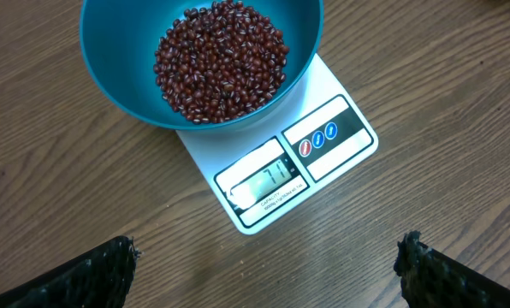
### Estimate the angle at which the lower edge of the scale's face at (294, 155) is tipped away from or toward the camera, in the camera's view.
7 degrees toward

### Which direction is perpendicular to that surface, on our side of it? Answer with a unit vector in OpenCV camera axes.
[-0.04, -0.12, -0.99]

